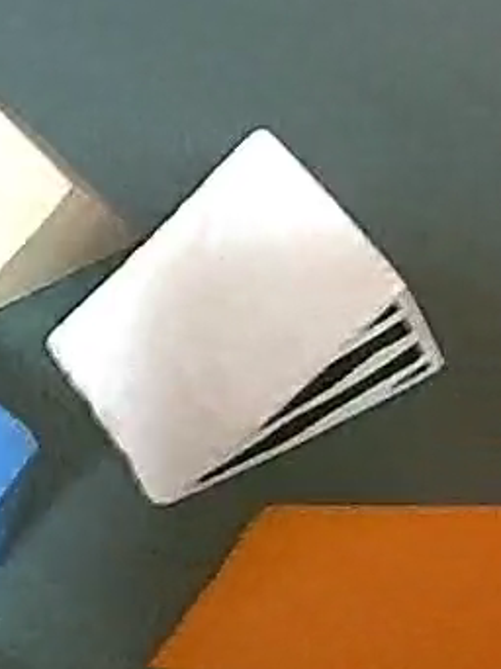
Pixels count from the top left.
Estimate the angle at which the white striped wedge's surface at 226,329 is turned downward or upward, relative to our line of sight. upward by 12°
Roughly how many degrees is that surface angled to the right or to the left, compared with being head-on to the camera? to the left by 16°
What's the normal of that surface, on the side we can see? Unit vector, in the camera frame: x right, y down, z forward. (-0.25, -0.19, -0.95)
